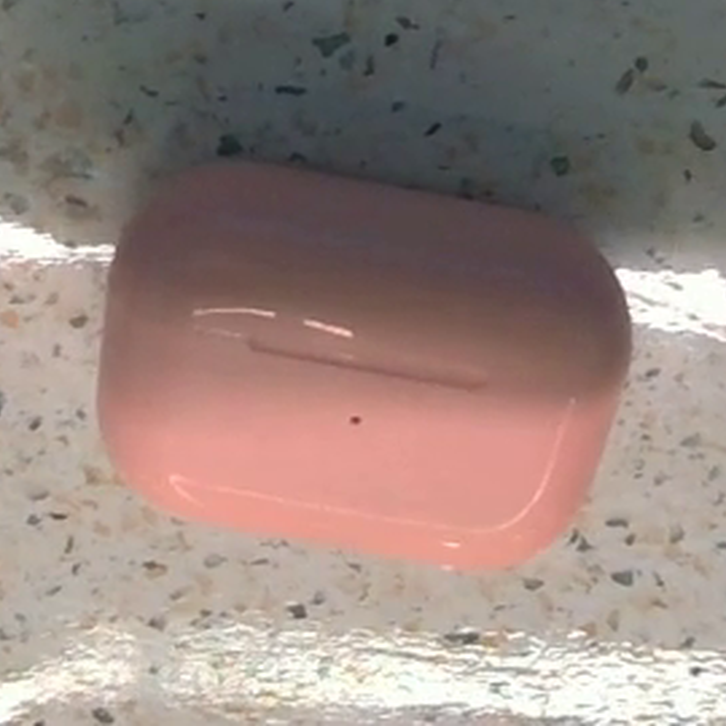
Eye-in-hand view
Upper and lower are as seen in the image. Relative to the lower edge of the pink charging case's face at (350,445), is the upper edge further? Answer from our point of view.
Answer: Nope.
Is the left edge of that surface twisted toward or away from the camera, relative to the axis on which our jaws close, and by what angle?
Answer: Away from the camera by 3 degrees.
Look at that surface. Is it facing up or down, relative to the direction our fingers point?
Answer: Up.
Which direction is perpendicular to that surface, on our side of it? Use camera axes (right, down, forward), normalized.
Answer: (-0.04, 0.37, -0.93)
